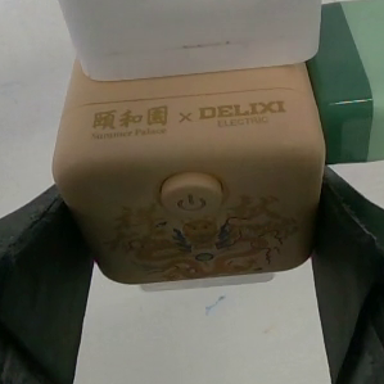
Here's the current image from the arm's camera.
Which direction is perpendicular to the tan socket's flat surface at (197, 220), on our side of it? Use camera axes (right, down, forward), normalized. x=0.02, y=0.75, z=-0.67
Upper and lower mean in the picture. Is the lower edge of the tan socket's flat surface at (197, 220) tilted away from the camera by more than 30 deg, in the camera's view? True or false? True.
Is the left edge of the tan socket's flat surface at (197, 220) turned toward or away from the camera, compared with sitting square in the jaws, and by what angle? Toward the camera by 4 deg.
